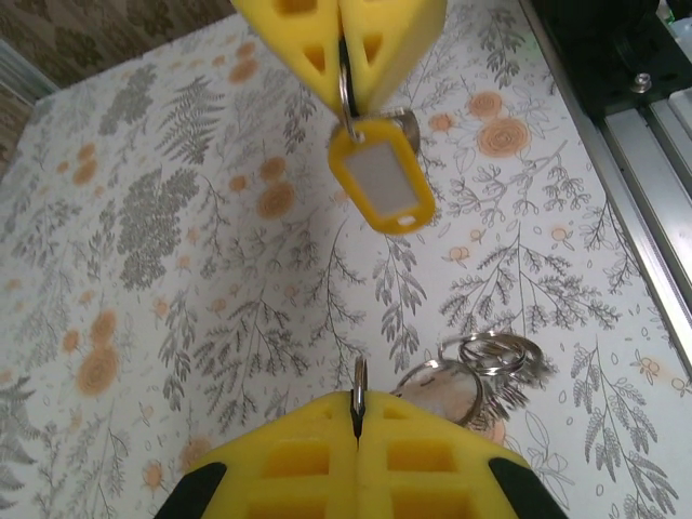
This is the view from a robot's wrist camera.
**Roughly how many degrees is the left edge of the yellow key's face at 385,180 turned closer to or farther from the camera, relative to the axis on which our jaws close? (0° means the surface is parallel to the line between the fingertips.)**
5 degrees farther

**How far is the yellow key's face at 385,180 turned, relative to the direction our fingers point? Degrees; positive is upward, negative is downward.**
-22

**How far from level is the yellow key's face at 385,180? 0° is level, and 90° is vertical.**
75 degrees

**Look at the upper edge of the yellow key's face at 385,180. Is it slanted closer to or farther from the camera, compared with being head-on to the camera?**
closer

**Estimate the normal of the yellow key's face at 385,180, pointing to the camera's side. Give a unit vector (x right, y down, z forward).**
[-0.09, 0.73, -0.67]

